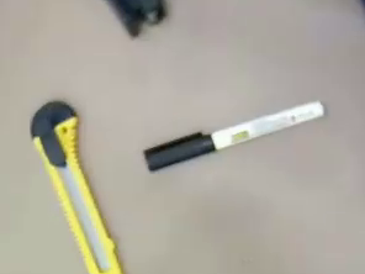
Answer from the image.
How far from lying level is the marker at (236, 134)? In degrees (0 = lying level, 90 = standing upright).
7°
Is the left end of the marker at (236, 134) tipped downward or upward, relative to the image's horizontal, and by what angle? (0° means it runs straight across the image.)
Down by 16°
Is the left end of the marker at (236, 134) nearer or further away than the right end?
Nearer
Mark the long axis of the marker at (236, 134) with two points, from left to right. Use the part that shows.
(146, 162) and (324, 109)
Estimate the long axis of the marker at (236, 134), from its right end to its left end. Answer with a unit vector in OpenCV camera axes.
x=-0.94, y=0.31, z=-0.11
